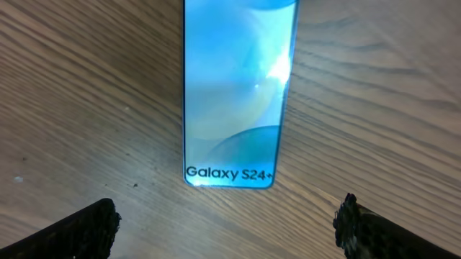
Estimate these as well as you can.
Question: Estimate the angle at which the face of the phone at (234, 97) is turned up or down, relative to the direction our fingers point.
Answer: 7 degrees up

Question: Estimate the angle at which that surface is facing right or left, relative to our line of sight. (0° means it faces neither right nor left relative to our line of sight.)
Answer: 0 degrees

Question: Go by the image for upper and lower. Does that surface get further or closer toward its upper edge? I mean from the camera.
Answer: closer

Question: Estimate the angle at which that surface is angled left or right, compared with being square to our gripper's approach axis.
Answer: 1 degree left

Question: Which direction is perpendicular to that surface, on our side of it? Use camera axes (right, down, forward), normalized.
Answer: [-0.02, 0.33, -0.94]

